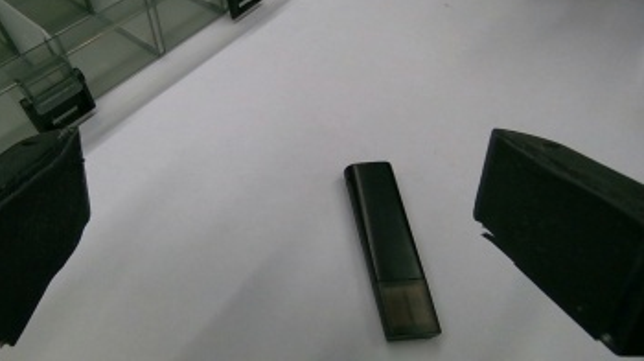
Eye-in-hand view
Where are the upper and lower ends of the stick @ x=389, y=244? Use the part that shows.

x=365, y=160 and x=415, y=340

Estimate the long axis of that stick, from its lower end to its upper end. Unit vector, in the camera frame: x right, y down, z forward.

(-0.16, -0.85, 0.50)

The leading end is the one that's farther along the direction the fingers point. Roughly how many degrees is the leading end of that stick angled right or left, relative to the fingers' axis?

5 degrees left.

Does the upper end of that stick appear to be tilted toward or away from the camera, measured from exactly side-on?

Away.

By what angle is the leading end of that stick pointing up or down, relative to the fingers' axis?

35 degrees up.

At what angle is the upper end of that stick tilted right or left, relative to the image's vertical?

16 degrees left.

